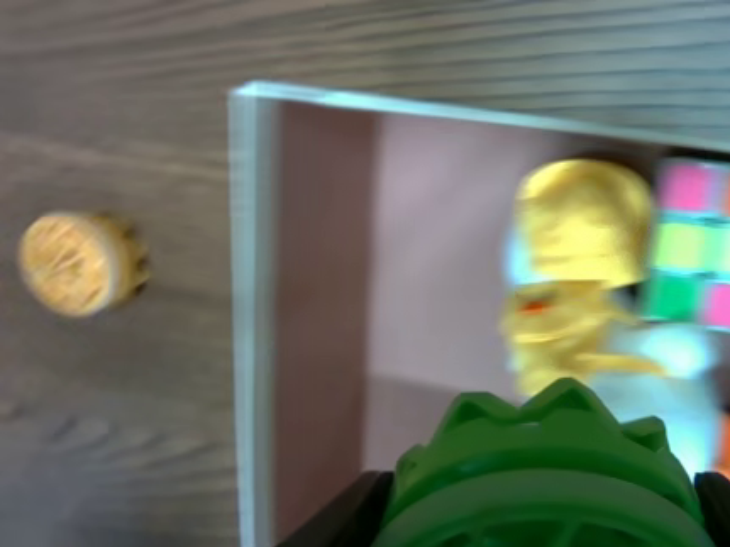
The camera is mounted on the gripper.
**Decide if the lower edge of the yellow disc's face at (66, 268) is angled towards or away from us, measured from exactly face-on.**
away

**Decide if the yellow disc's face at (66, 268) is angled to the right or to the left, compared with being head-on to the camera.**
left

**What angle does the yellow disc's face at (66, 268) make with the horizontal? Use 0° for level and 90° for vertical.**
3°

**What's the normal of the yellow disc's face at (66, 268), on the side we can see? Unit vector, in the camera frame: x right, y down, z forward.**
x=-0.43, y=0.17, z=-0.89

